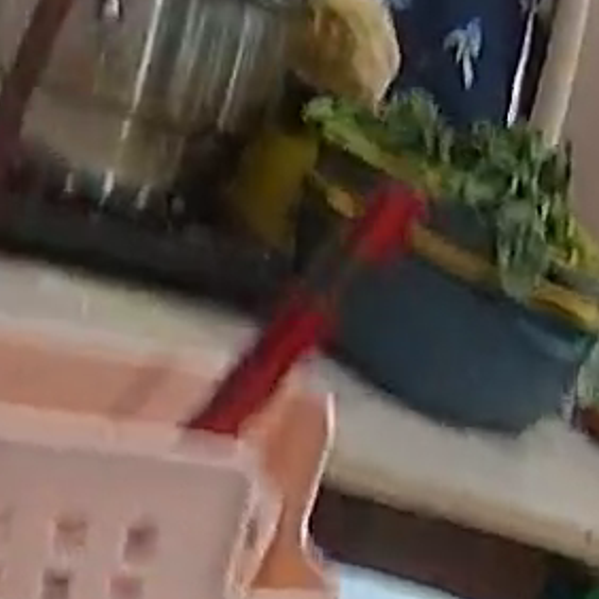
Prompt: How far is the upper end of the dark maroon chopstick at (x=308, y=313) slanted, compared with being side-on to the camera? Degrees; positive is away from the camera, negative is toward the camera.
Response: 2

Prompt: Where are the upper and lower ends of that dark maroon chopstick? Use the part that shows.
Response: (x=412, y=187) and (x=199, y=439)

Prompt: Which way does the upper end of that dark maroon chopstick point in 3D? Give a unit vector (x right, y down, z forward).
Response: [0.66, -0.75, 0.03]

